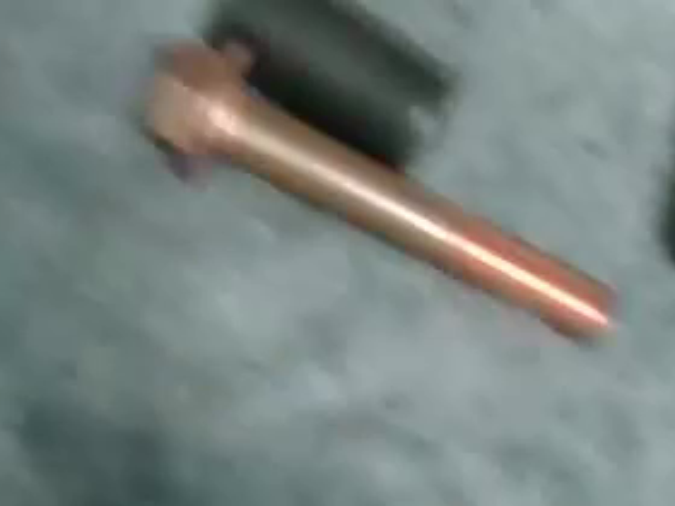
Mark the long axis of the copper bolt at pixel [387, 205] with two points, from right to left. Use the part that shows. [612, 324] and [151, 78]
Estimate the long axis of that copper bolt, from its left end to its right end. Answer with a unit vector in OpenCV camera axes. [0.89, 0.44, 0.13]
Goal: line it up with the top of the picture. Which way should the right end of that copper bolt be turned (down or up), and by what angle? turn it up by 28°
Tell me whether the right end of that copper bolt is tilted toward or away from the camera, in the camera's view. away
